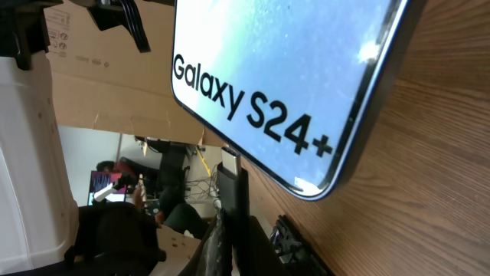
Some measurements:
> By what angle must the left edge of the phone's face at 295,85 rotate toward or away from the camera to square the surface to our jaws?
Turn it toward the camera by 49 degrees.
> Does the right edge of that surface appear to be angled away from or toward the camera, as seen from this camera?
Toward.
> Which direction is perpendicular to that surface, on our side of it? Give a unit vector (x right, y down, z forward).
(-0.75, 0.09, -0.65)
